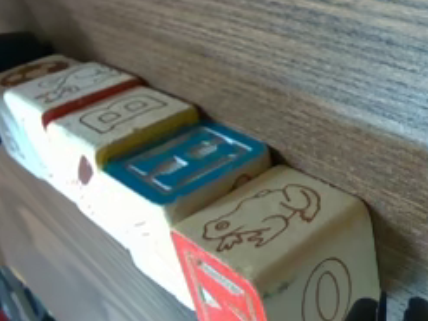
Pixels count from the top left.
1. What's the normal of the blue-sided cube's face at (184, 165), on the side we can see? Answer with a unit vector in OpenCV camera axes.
[-0.24, -0.84, -0.49]
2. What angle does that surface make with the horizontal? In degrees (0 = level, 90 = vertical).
89°
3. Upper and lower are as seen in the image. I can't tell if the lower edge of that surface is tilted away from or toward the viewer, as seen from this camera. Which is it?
Toward
